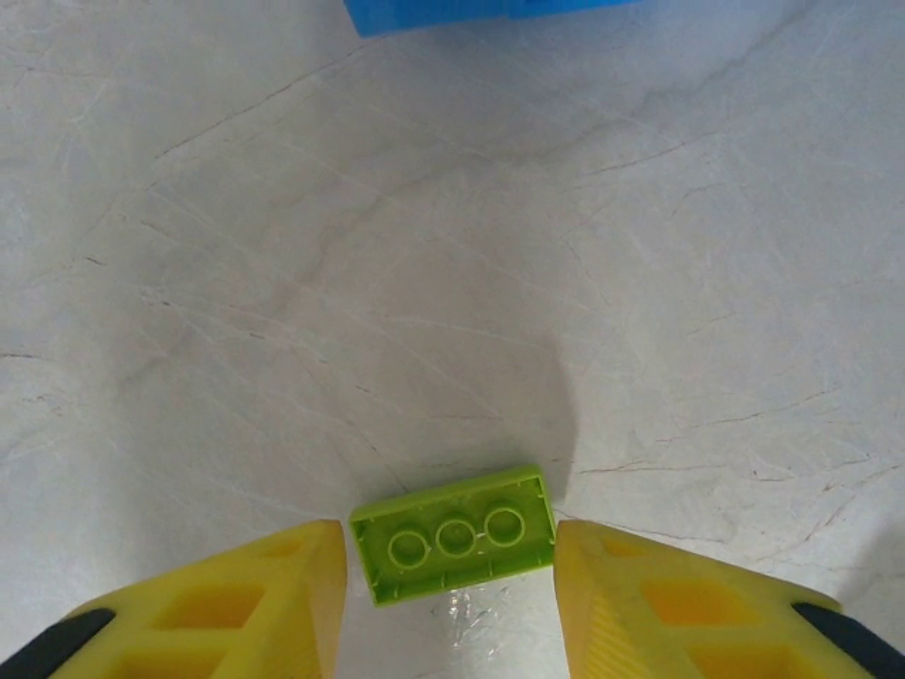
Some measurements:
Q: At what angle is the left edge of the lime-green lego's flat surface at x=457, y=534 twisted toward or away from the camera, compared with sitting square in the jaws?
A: away by 1 deg
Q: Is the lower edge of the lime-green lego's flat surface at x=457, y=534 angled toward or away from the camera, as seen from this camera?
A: away
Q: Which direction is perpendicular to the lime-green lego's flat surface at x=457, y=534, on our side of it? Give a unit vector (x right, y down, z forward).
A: [-0.01, 0.08, -1.00]
